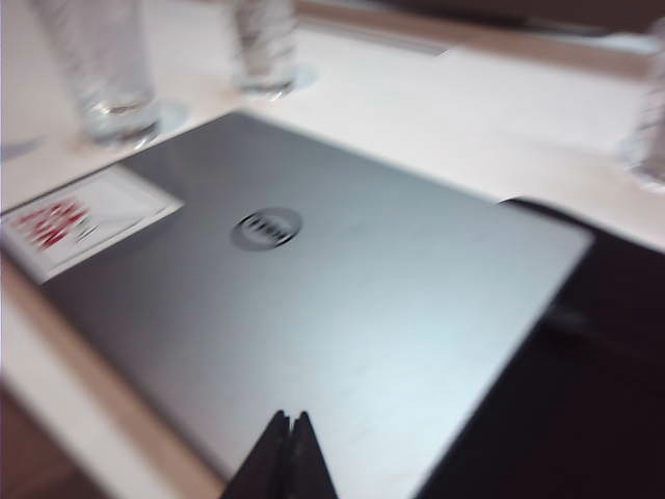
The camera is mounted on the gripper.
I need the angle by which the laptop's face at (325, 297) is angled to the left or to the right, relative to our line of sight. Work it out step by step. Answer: Normal (right, down, forward): [-0.04, -0.75, -0.66]
Result: 4° left
